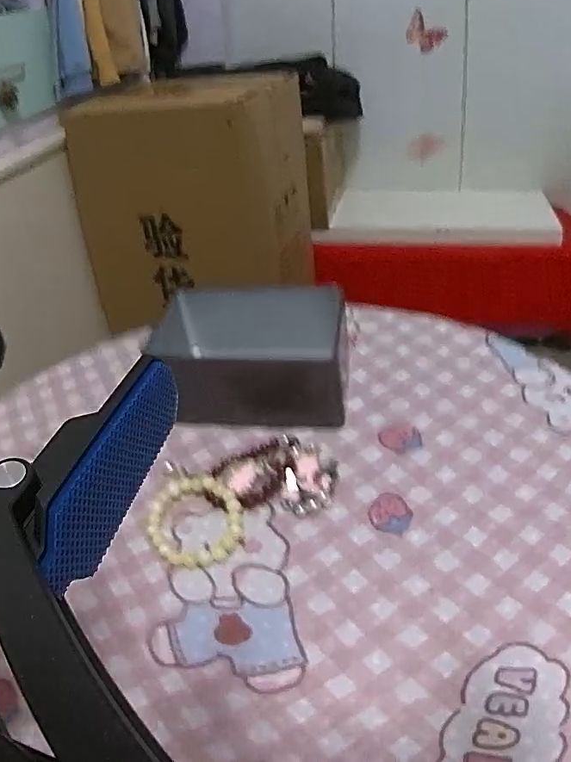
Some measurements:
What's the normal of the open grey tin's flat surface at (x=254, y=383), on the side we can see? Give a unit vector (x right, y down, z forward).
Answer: (-0.13, 0.65, -0.75)
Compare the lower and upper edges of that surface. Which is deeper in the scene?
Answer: The lower edge
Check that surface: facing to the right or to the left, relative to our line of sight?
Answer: To the left
